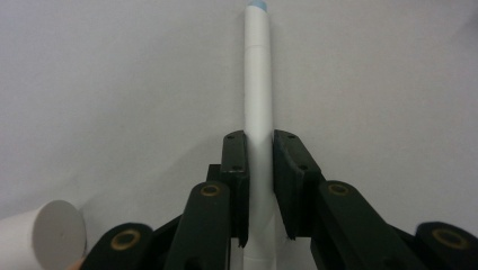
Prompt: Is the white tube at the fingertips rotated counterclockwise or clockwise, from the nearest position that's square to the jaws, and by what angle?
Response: 0°

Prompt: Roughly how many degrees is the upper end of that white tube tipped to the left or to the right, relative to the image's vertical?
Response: left by 2°

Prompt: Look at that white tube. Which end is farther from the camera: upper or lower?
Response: upper

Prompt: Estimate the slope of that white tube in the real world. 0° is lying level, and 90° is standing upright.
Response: 2°

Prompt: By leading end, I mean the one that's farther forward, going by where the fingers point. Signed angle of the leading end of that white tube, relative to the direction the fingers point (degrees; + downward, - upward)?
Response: -54

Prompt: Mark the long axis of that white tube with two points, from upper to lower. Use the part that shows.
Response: (256, 1) and (264, 269)

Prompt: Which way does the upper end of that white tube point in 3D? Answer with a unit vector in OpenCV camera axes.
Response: (0.00, -0.95, 0.31)

